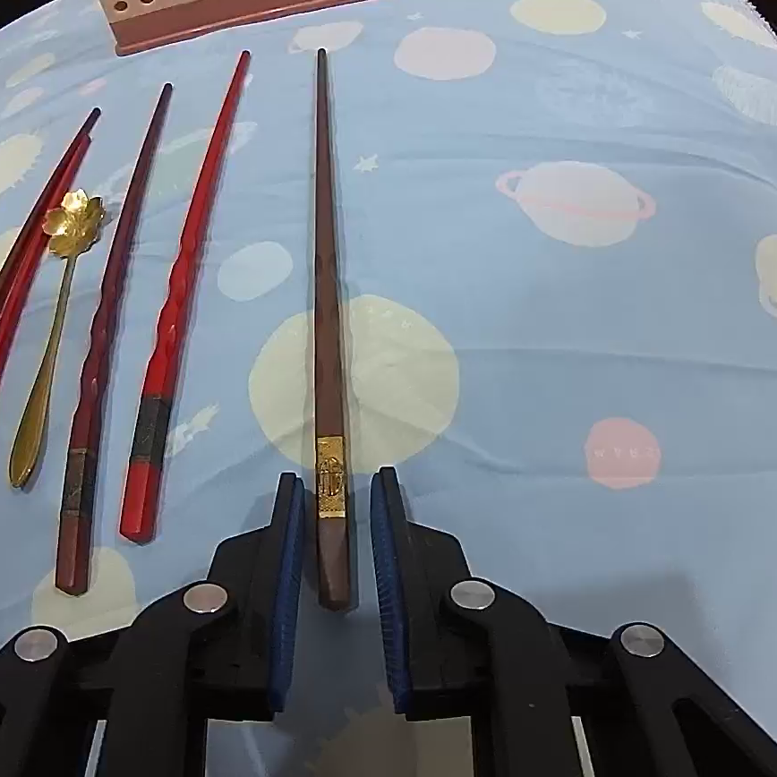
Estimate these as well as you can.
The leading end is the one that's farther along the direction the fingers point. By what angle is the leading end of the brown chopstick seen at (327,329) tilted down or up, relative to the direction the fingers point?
42 degrees up
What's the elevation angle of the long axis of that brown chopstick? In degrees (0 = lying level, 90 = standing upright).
1 degree
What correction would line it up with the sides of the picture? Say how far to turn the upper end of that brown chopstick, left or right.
turn it 1 degree right
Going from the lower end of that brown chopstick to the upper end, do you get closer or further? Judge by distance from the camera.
further
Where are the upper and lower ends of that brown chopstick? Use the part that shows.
(321,49) and (335,610)
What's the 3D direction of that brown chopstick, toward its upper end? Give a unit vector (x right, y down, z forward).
x=-0.08, y=-0.86, z=0.50
